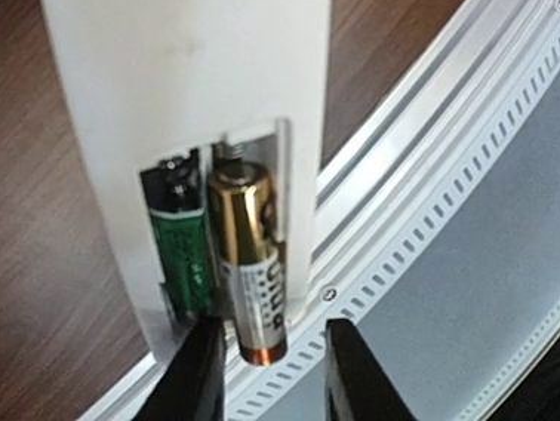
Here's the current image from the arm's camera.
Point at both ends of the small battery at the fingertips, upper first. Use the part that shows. (235, 147) and (267, 365)
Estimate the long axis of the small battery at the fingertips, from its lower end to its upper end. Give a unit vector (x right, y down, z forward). [-0.07, -0.79, -0.61]
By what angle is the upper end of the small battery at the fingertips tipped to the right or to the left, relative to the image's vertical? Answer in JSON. {"direction": "left", "degrees": 8}
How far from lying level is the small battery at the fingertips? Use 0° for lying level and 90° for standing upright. 2°.
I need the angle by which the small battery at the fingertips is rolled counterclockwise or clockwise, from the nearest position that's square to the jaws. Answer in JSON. {"direction": "CCW", "degrees": 5}
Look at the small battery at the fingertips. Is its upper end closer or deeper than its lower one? Closer.
